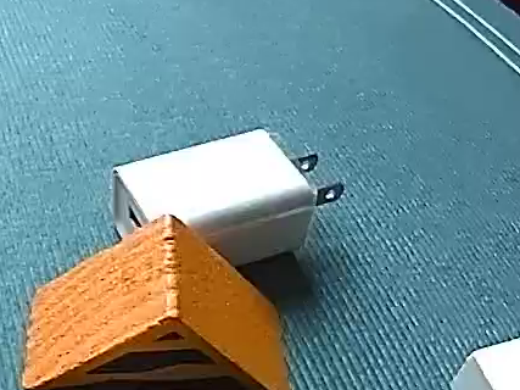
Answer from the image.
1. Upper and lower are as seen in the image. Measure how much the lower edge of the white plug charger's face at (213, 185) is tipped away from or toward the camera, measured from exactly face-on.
48° toward
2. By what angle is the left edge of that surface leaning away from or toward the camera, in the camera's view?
7° toward
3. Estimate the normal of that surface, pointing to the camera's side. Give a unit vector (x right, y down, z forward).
x=0.13, y=-0.73, z=-0.67
